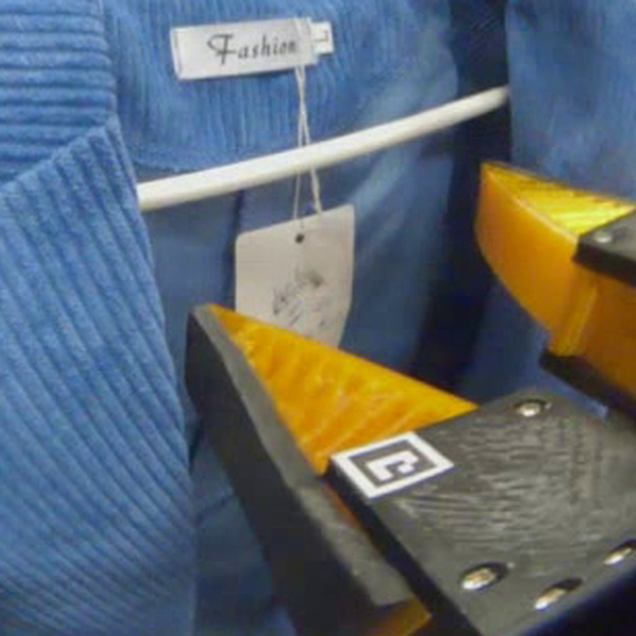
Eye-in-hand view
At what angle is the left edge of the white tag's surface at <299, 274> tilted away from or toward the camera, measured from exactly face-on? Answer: 42° toward.
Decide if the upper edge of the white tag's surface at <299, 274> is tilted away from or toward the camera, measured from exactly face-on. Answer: Toward.
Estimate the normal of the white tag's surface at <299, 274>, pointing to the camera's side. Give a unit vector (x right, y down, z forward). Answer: (0.64, 0.43, -0.64)
